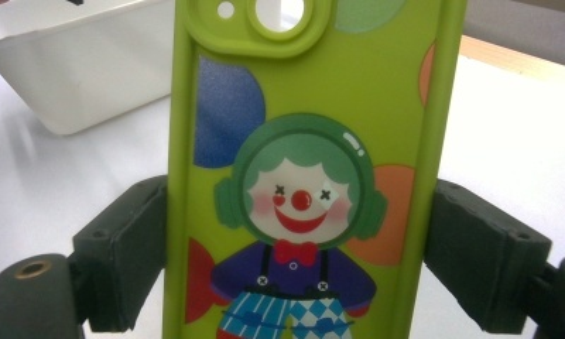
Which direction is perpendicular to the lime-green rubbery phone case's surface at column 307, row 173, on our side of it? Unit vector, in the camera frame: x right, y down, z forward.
[0.03, 0.20, -0.98]
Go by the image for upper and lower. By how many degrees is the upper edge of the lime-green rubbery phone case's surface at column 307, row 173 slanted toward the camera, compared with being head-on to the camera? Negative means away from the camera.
12
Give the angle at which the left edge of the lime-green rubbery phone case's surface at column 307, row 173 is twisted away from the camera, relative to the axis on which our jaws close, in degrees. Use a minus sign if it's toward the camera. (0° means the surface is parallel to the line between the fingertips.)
2
